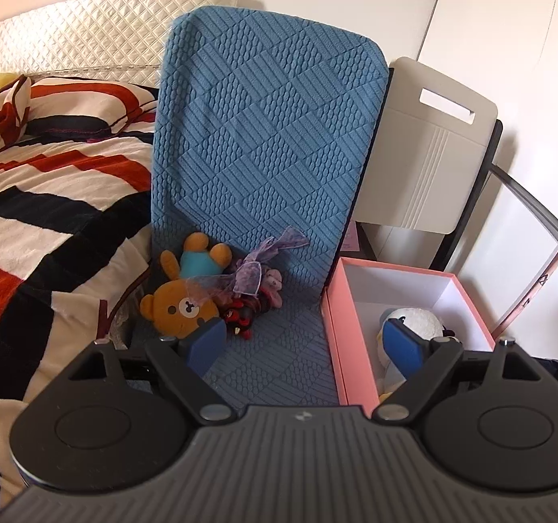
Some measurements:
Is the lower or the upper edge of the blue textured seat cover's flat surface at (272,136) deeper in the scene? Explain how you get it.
Normal (right, down, forward): x=0.03, y=0.56, z=-0.83
Result: Lower.

